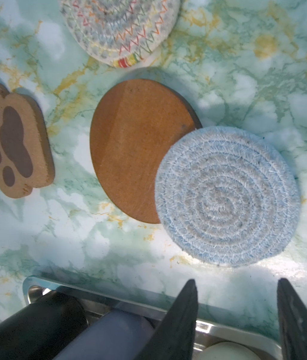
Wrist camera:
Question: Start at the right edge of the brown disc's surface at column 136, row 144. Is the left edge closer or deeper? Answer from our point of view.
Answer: Deeper

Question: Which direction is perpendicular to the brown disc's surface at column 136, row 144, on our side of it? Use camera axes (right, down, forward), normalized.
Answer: x=-0.60, y=0.23, z=-0.76

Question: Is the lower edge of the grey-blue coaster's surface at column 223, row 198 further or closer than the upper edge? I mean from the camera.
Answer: Further

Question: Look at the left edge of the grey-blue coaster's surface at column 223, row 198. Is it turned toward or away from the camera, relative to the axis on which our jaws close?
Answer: Away

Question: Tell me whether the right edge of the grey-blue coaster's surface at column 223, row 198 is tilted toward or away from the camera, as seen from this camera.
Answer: Toward

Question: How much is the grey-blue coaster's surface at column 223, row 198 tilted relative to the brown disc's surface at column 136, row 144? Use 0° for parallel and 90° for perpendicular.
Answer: 8°

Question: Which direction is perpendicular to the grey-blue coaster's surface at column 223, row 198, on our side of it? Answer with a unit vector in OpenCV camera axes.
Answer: x=-0.49, y=0.29, z=-0.82

